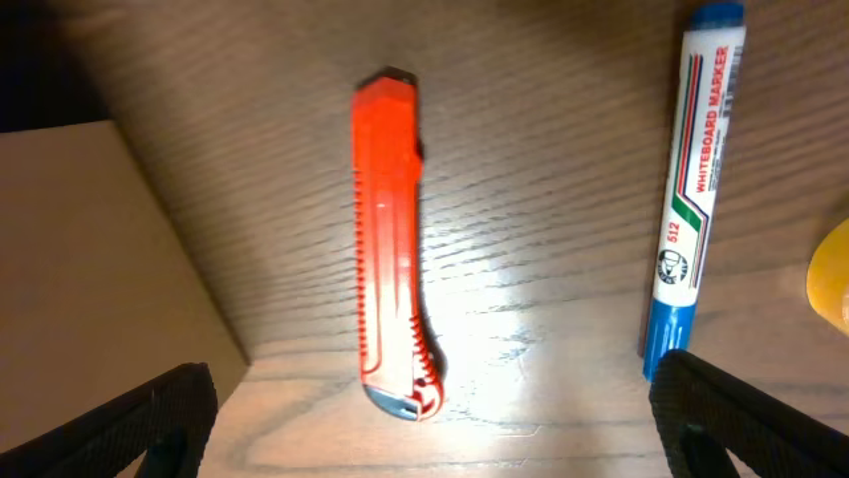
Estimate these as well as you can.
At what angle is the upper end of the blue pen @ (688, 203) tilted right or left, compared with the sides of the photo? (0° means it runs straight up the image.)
9 deg right
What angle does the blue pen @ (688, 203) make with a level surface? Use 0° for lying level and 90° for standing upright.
1 deg
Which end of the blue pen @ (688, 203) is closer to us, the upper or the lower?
the upper end
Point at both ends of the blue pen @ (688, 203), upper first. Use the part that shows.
(718, 3) and (660, 383)
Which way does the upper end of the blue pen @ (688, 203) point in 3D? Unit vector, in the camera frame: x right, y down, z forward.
[-0.10, -0.91, -0.40]
